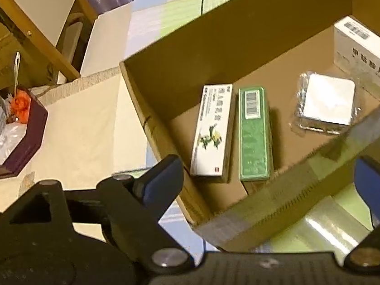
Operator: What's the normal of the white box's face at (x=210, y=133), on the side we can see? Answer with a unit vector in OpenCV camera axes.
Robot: [-0.34, -0.47, -0.81]
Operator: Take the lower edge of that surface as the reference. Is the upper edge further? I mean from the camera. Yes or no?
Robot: yes
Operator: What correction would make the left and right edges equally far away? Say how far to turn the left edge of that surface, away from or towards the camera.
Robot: turn it towards the camera by 20 degrees
